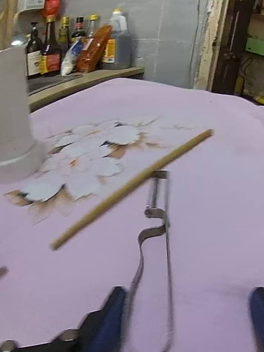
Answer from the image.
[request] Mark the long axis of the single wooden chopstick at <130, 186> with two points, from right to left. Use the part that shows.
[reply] <213, 130> and <52, 249>
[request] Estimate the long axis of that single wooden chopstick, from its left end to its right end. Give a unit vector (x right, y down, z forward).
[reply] [0.66, -0.45, 0.60]
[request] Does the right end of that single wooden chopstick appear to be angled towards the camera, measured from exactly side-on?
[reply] no
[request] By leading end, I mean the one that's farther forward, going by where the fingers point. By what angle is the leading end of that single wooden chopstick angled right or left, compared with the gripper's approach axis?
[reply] 34 deg right
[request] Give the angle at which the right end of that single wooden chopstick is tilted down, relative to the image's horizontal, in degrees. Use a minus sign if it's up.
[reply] -37
